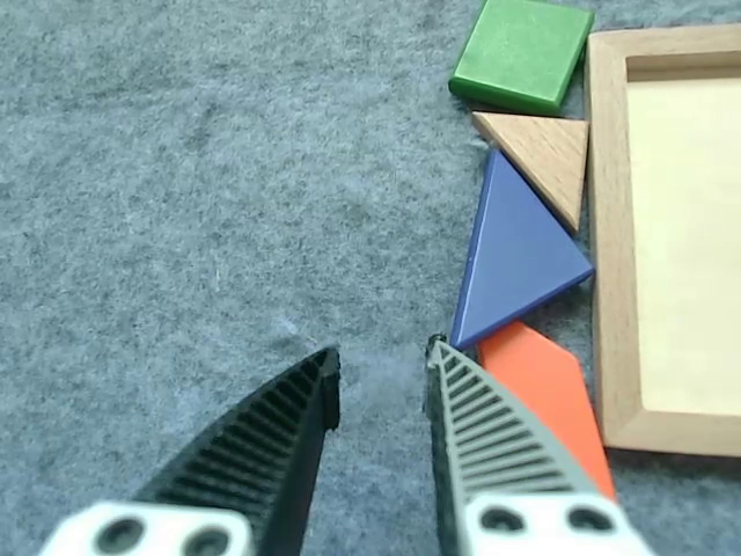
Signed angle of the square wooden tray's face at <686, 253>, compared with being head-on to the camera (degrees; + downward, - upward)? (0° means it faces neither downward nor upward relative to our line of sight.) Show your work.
Normal (right, down, forward): x=-0.18, y=-0.24, z=-0.95
Result: -17

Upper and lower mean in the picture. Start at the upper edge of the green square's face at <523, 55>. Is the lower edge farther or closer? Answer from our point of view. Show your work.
Normal (right, down, forward): x=-0.19, y=-0.25, z=-0.95
Result: Closer.

